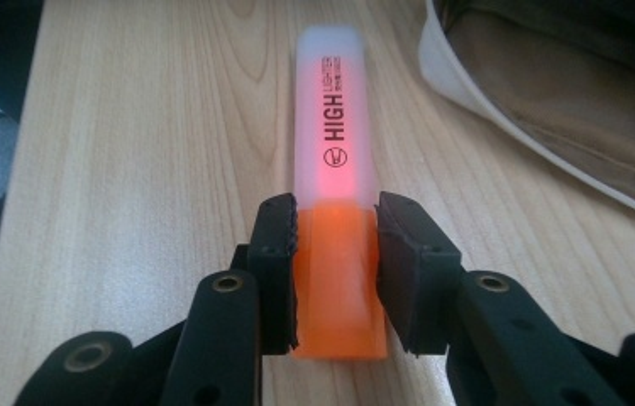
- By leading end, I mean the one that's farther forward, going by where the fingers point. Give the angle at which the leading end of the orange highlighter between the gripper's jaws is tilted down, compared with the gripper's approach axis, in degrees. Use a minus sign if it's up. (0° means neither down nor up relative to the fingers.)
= -38
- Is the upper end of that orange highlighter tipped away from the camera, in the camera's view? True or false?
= True
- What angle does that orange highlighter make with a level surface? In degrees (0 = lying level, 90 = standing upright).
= 9 deg
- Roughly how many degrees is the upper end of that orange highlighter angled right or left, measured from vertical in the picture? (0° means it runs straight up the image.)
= 1 deg left
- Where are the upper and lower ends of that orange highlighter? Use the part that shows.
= (333, 26) and (338, 357)
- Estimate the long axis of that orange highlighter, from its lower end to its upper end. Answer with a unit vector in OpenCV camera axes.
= x=0.01, y=-0.83, z=0.56
